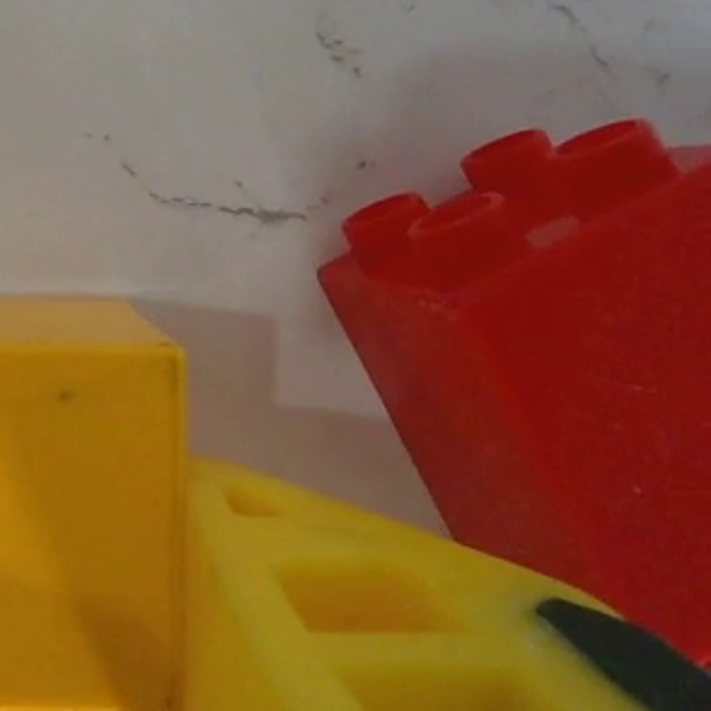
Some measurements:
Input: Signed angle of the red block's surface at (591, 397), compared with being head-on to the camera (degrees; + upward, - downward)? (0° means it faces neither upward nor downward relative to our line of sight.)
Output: -11
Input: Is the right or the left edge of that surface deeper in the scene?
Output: right
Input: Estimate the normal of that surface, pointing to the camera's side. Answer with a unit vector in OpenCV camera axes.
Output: [0.37, 0.15, -0.92]
